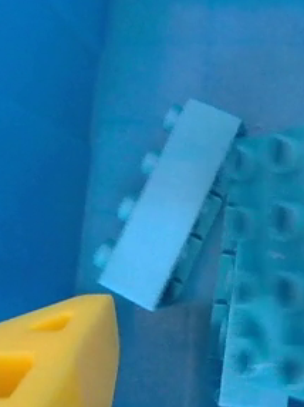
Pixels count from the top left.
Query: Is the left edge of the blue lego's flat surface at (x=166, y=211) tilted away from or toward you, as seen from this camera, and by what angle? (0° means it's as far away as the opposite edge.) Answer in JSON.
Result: {"direction": "away", "degrees": 13}
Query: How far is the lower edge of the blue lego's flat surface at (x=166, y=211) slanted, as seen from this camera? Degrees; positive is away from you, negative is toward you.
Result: -6
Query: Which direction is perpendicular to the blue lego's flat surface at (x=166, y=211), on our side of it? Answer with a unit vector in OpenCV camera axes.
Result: [-0.24, -0.12, -0.96]
